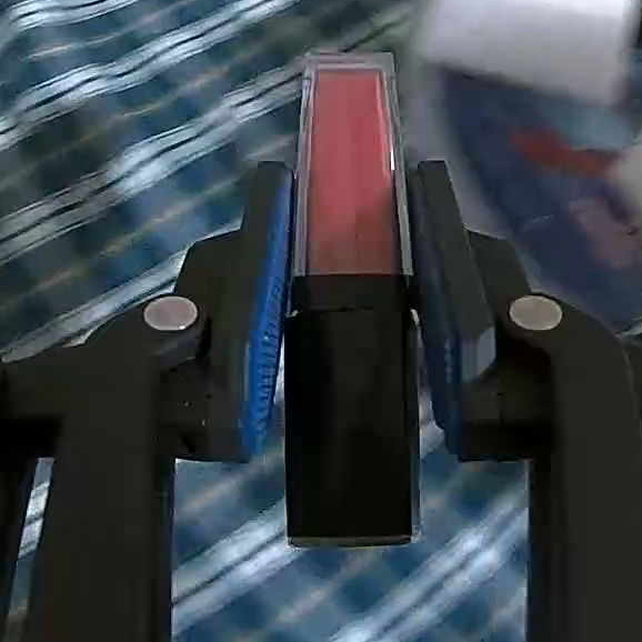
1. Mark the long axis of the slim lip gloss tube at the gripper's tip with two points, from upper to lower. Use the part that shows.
(353,54) and (350,546)
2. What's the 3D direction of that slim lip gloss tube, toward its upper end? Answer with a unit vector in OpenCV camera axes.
(0.03, -0.92, 0.38)
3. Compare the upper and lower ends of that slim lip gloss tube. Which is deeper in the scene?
the upper end
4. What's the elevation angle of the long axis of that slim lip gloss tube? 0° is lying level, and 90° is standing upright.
3 degrees
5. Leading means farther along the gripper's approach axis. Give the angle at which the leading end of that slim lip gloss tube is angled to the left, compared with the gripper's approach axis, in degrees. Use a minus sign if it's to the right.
-1
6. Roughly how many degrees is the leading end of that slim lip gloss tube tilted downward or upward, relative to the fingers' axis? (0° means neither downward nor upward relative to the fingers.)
upward by 26 degrees
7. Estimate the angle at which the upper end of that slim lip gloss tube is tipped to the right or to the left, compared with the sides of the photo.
0 degrees
